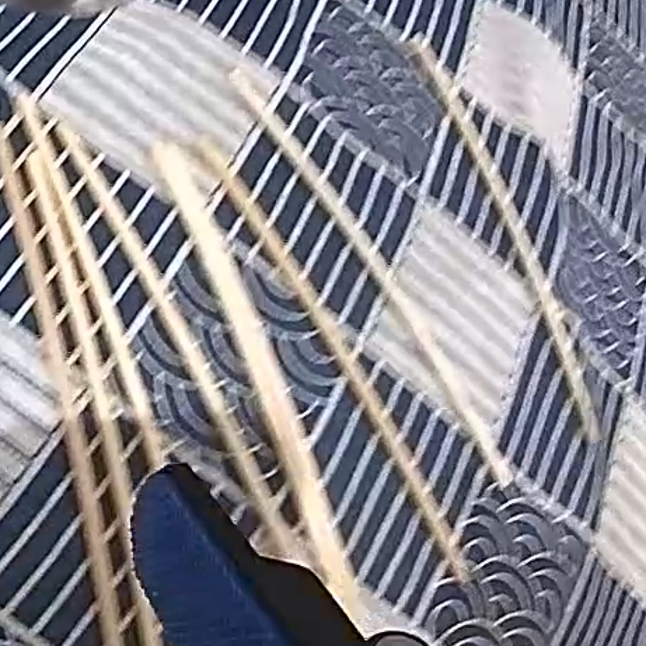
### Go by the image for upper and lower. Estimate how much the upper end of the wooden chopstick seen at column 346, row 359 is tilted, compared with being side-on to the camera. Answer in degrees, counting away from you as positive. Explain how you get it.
Ends: upper column 203, row 144; lower column 465, row 585
Axis, lower to upper (right, down, forward): x=-0.56, y=-0.83, z=-0.05
Result: -6

